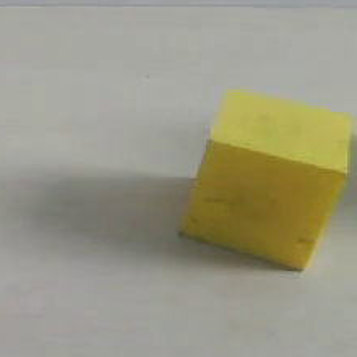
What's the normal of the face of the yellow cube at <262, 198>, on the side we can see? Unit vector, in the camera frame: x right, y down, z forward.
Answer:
x=-0.16, y=0.51, z=-0.85
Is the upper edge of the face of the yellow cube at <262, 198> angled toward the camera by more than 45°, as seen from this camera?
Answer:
no
